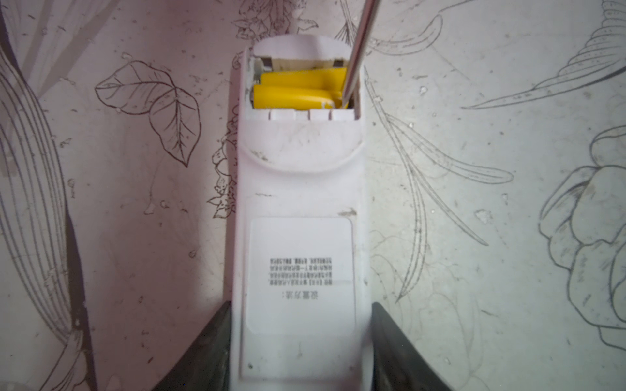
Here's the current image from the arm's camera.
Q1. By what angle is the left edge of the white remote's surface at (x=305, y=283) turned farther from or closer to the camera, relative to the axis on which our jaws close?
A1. 2° farther

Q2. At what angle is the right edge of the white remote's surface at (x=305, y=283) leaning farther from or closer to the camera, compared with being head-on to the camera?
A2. 0°

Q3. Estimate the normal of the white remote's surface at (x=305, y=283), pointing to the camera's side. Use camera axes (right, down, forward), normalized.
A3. [0.03, -0.16, -0.99]

